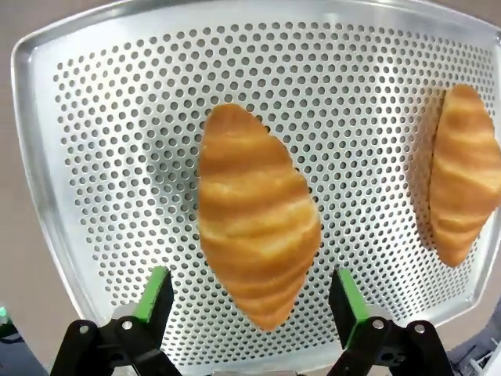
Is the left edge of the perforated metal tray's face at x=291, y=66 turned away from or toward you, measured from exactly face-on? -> toward
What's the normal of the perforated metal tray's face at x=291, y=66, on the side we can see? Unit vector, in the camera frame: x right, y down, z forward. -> (0.12, 0.28, -0.95)
